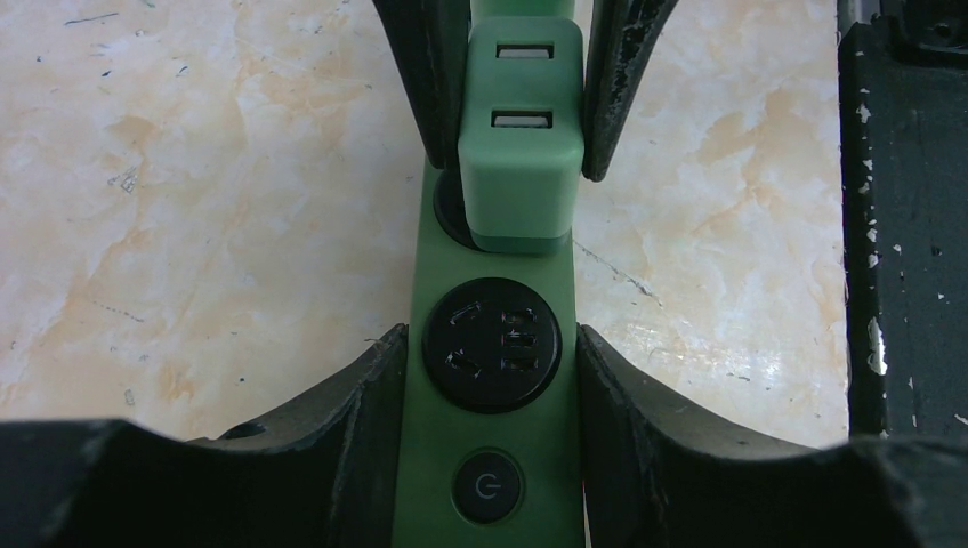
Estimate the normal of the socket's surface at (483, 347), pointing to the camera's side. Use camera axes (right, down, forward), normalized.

[-0.03, -0.40, -0.91]

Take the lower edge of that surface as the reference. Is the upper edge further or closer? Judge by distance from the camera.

further

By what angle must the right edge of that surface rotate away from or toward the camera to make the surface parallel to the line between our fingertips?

turn it away from the camera by 1°

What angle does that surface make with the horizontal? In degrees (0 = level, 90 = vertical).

1°

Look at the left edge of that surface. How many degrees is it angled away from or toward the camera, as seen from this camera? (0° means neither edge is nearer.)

away from the camera by 2°

